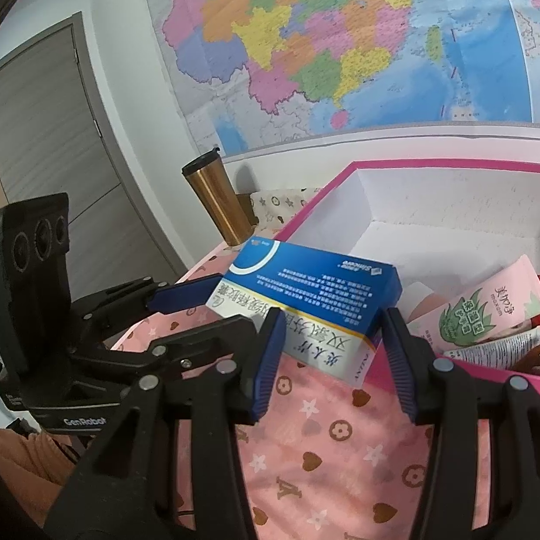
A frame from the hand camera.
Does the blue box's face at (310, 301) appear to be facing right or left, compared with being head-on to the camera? left
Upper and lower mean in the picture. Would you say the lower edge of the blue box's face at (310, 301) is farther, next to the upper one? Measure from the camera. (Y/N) N
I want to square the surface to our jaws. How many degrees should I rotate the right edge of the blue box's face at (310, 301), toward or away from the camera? turn it away from the camera by 24°
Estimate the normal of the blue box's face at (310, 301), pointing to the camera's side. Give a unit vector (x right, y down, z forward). (-0.56, -0.49, -0.67)
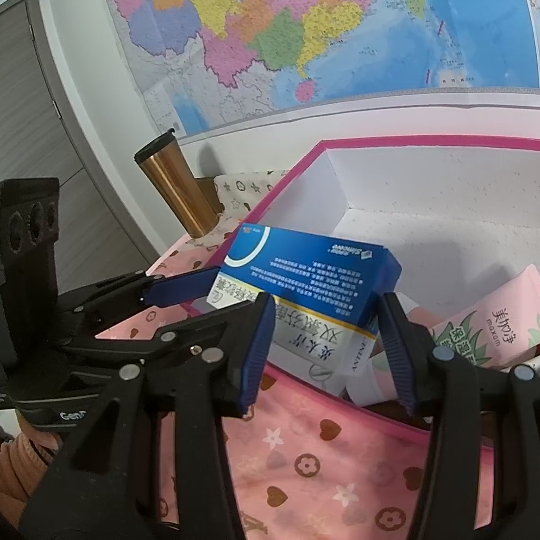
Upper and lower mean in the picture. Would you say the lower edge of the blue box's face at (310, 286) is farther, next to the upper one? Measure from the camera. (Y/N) N
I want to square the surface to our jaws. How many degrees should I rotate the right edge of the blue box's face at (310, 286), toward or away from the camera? turn it away from the camera by 30°
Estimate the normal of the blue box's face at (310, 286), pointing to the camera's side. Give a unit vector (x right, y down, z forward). (-0.63, -0.37, -0.68)
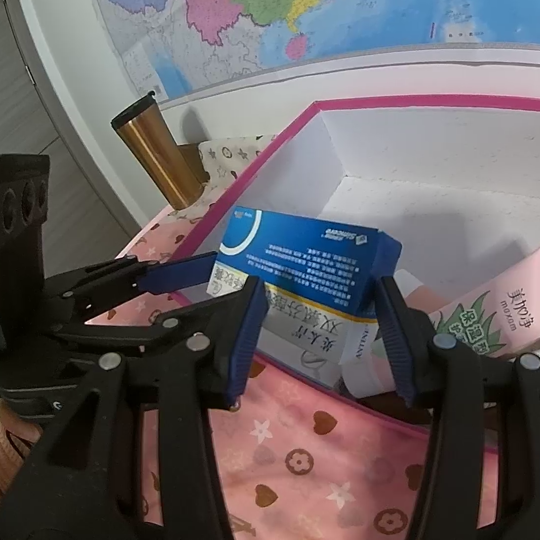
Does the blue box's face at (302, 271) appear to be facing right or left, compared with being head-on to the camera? left
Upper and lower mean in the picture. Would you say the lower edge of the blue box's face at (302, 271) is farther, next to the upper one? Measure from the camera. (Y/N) N
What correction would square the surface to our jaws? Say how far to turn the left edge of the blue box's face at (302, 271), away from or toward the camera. turn it toward the camera by 33°
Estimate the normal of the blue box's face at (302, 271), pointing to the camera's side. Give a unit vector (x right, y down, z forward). (-0.66, -0.22, -0.71)
